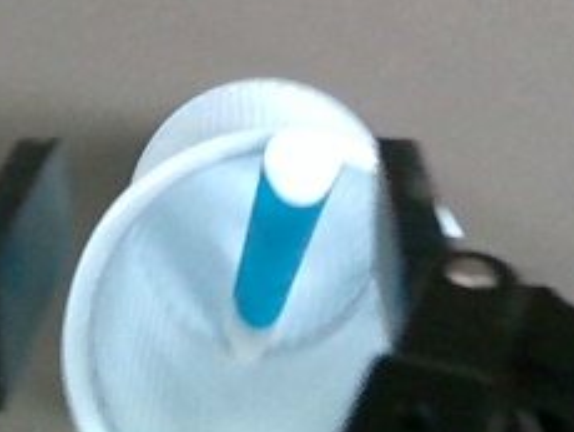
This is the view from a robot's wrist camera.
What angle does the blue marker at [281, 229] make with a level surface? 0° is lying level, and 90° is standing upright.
52 deg
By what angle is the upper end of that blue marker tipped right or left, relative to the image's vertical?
right by 17 deg
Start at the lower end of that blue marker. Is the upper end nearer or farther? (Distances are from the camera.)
nearer
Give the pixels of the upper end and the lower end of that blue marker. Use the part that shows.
[309, 136] and [251, 327]
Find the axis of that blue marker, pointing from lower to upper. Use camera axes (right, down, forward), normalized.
(0.12, -0.38, -0.92)
